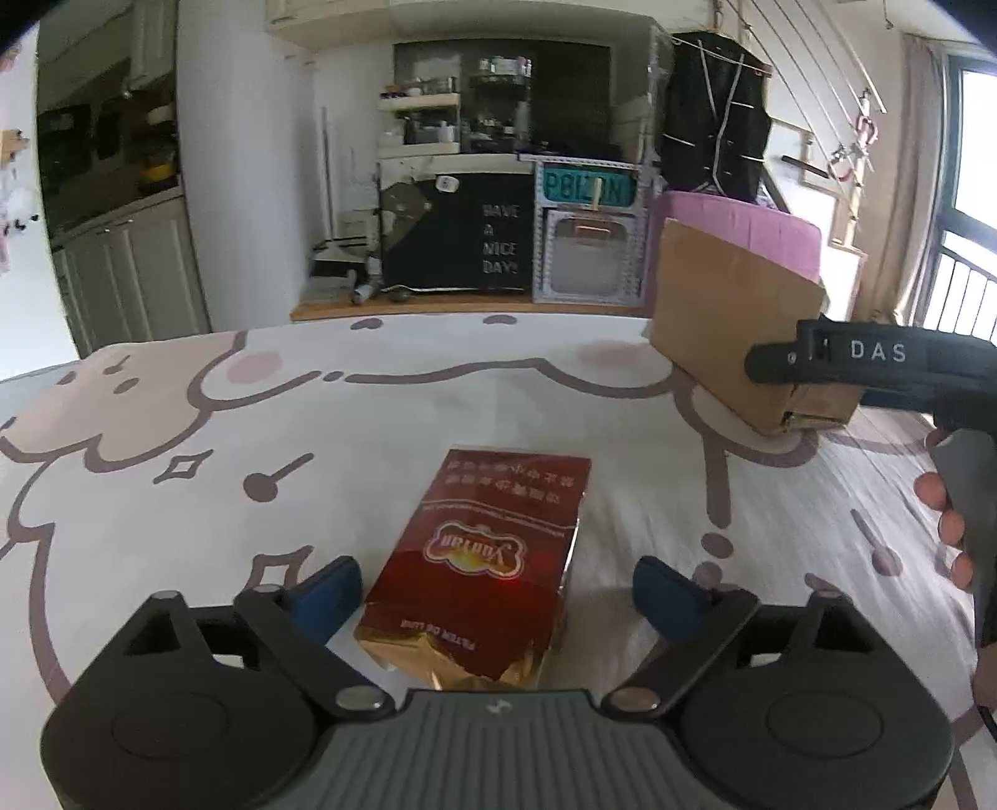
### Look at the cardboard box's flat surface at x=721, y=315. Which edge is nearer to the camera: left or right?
right

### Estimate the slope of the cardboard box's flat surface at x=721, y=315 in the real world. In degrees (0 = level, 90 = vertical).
89 degrees

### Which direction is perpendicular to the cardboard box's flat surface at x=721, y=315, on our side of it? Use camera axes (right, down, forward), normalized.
(-0.94, 0.19, -0.27)

